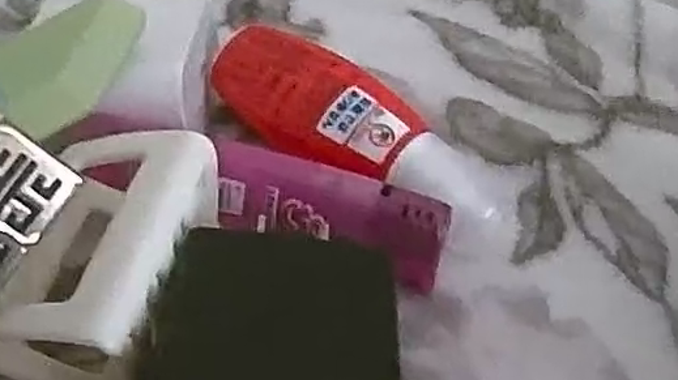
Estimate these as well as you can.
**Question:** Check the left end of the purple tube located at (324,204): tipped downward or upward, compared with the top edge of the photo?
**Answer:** Upward

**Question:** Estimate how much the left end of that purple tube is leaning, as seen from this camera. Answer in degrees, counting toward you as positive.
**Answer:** -12

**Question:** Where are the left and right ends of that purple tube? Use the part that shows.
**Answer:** (198,174) and (448,240)

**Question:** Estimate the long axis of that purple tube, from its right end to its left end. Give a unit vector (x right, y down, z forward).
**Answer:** (-0.95, -0.23, 0.19)

